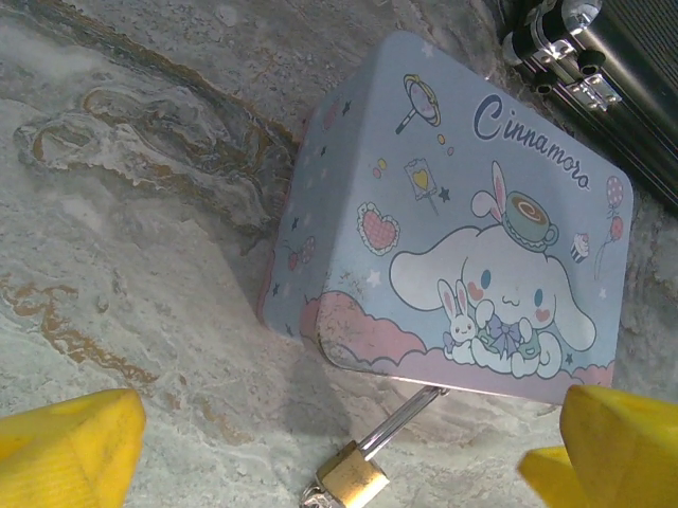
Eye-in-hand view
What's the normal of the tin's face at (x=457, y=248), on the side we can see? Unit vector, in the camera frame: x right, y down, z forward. [0.46, -0.04, -0.89]
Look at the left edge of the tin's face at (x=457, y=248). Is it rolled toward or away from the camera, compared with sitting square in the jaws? toward the camera
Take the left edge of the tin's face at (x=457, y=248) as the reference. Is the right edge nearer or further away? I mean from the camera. further away
